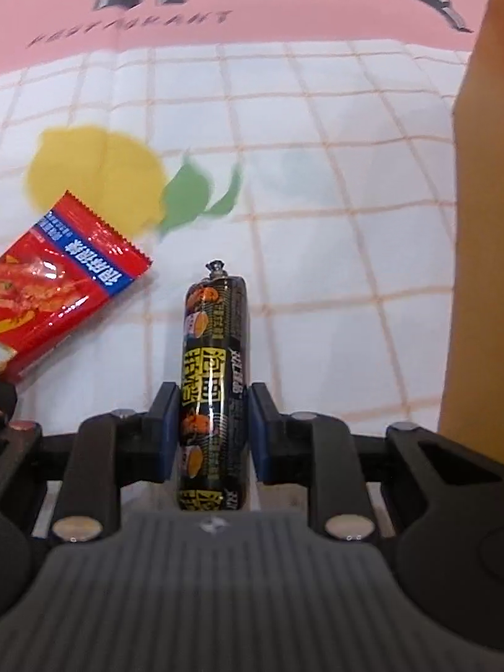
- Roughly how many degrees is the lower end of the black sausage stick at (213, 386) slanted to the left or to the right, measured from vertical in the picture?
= left by 2°
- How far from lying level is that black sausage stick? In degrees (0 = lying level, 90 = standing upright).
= 3°
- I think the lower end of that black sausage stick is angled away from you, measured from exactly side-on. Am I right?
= nope
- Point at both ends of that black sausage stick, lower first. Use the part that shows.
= (209, 510) and (217, 260)
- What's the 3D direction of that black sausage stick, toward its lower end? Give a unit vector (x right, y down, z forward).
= [0.01, 0.88, -0.47]
